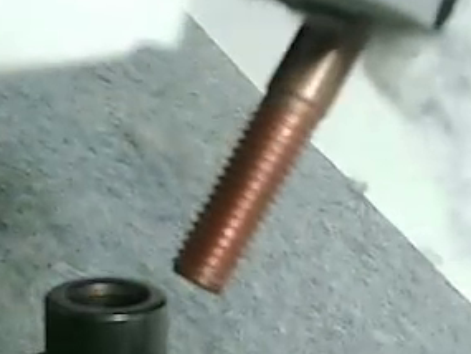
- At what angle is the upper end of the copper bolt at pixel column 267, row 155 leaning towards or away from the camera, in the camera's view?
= away by 17°
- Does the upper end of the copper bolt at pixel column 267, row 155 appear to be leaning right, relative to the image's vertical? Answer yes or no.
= yes
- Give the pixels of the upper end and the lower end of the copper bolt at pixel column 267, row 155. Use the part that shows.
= column 342, row 16 and column 197, row 284
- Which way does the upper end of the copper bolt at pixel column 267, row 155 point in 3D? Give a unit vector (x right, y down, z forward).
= (0.46, -0.86, 0.23)
